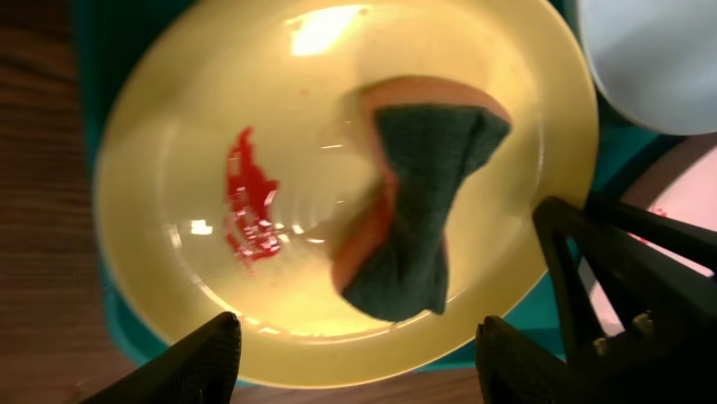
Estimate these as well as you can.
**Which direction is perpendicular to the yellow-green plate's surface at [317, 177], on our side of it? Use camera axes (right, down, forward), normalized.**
(0.25, 0.50, -0.83)

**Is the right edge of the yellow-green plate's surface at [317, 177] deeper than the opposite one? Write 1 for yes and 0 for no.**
1

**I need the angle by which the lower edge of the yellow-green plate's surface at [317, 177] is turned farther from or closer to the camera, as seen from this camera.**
26° farther from the camera

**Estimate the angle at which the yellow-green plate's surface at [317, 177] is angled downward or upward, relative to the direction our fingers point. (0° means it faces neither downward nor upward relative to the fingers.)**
5° downward

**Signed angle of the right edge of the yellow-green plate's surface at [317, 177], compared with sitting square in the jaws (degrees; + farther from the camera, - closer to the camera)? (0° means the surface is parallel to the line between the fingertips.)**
15

